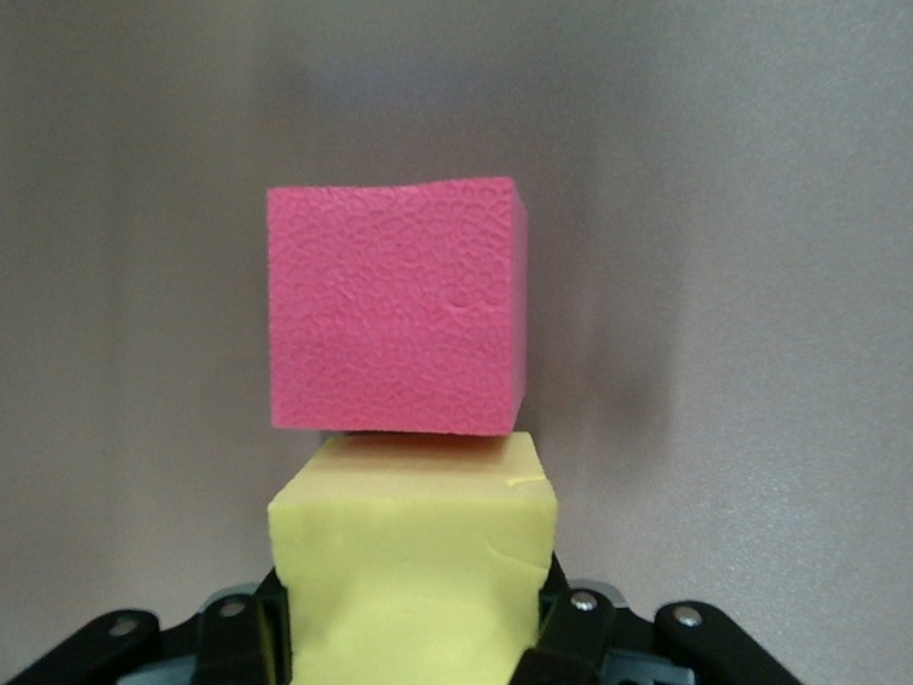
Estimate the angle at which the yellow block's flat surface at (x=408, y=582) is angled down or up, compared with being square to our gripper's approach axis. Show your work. Normal (right, down, forward): [-0.03, 0.11, -0.99]
Fingers: [0.00, -0.11, 0.99]
Result: 0 degrees.
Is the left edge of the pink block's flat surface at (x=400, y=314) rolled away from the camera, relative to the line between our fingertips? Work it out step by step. Normal (right, down, forward): [-0.18, 0.03, -0.98]
Line between the fingertips: [1.00, -0.01, 0.00]
Result: Yep.
